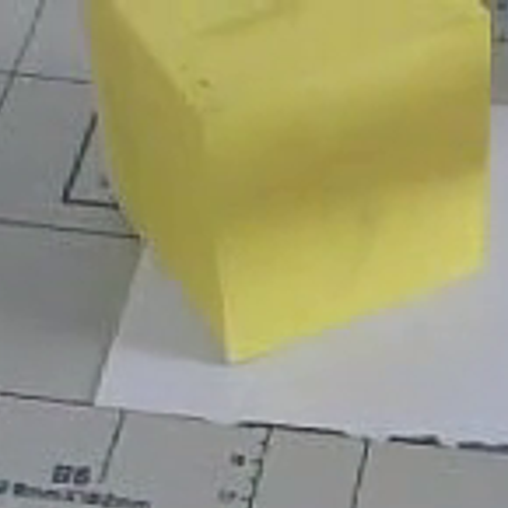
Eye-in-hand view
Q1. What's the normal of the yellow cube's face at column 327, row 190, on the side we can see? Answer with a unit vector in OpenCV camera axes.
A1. (0.43, 0.58, -0.70)

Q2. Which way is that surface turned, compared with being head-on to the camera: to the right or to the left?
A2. right

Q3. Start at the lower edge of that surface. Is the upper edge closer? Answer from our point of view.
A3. yes

